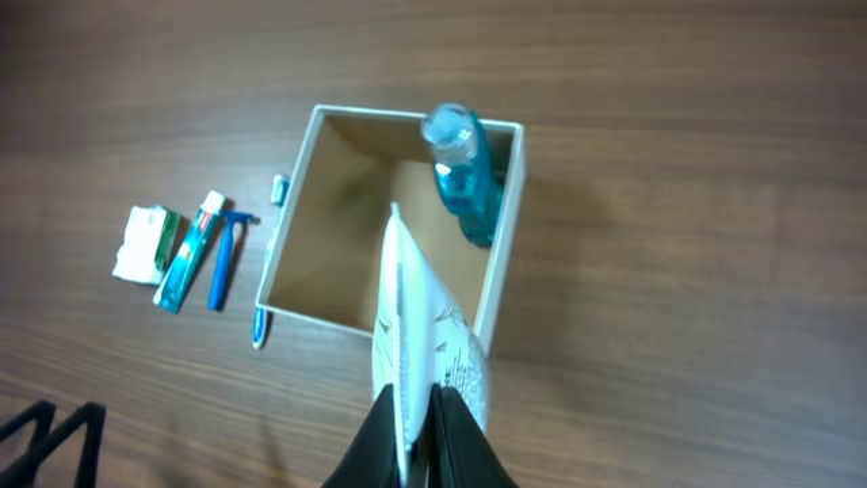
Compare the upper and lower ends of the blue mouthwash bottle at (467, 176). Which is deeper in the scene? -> The lower end
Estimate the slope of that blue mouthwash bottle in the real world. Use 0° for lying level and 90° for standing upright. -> 71 degrees
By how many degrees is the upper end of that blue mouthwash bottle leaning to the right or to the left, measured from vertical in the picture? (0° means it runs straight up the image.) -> To the left by 17 degrees
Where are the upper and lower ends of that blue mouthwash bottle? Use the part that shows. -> (445, 103) and (488, 246)
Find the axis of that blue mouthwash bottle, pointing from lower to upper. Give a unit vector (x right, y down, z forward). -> x=-0.25, y=-0.53, z=-0.81
